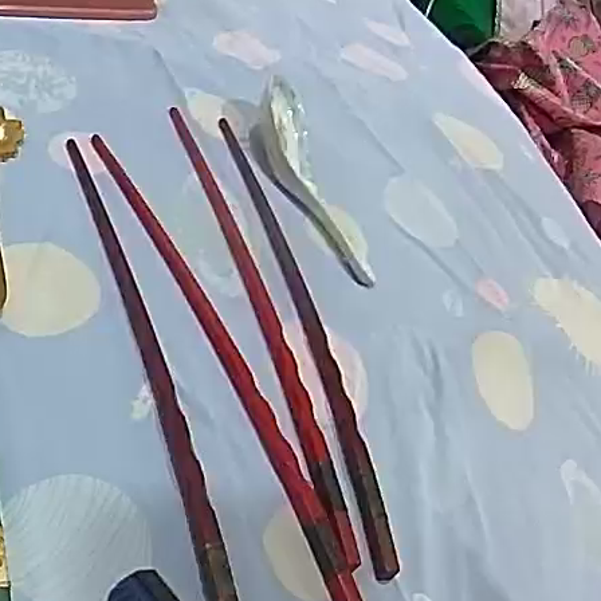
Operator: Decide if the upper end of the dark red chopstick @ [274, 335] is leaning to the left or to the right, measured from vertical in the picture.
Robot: Left
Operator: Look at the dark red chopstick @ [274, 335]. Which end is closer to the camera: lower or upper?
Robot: Lower
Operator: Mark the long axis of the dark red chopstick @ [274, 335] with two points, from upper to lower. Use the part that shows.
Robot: [171, 108] and [350, 572]
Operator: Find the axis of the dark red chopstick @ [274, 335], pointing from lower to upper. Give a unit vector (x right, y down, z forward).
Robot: (-0.35, -0.74, 0.58)
